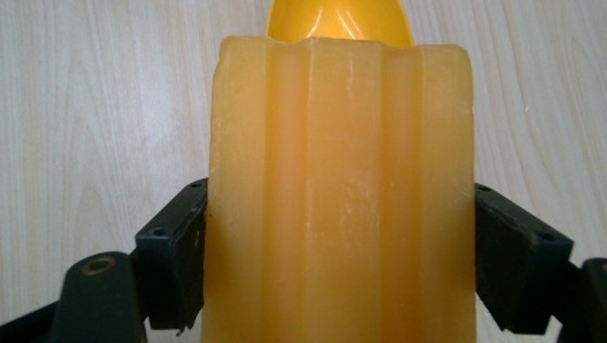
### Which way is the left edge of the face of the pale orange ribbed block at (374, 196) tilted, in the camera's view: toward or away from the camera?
Toward

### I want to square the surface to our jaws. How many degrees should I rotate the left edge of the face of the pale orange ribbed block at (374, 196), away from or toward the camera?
Turn it 5° away from the camera

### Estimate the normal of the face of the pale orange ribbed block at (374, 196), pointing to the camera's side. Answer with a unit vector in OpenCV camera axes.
[0.10, -0.05, -0.99]

